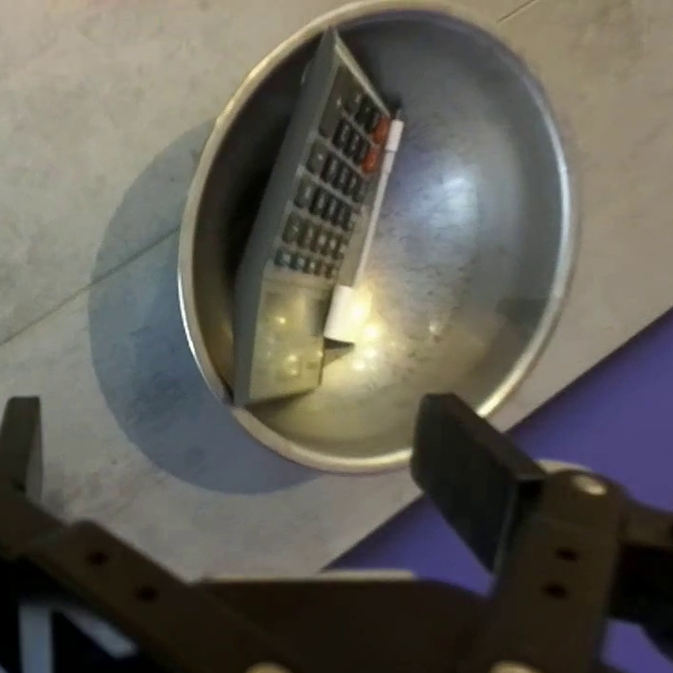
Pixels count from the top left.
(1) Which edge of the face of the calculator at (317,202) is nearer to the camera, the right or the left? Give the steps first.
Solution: Normal (right, down, forward): [0.84, 0.38, -0.38]
Result: the left edge
